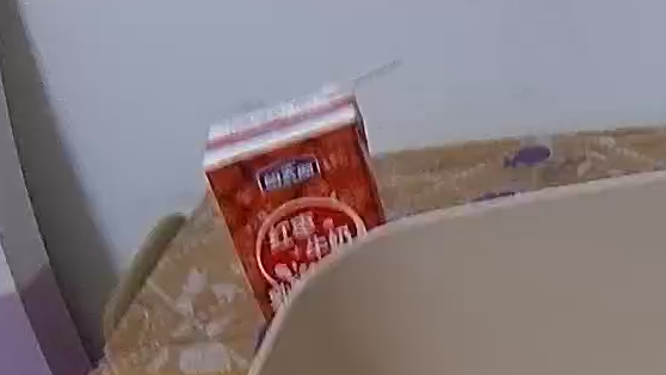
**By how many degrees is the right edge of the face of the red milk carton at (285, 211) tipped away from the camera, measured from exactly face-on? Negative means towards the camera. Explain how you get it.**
Normal (right, down, forward): [-0.01, 0.44, -0.90]
Result: -3

